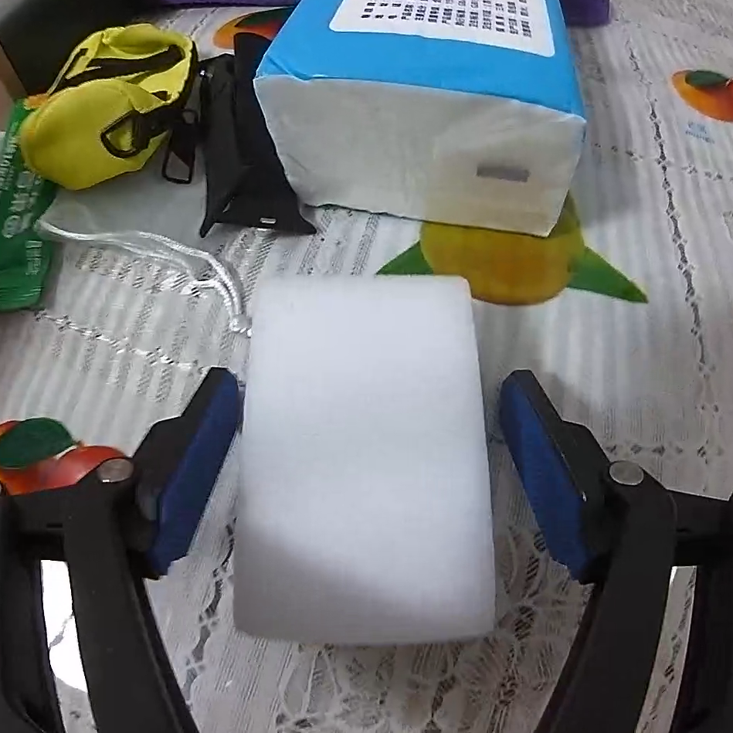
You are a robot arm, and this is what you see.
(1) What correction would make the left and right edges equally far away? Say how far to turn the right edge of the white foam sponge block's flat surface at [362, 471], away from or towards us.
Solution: Turn it away from us by 2°
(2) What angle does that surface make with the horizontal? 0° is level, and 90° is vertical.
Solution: 3°
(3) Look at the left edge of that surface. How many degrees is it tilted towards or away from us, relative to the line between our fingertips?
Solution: Away by 1°
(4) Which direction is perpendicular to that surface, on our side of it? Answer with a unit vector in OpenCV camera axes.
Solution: x=-0.02, y=-0.34, z=-0.94
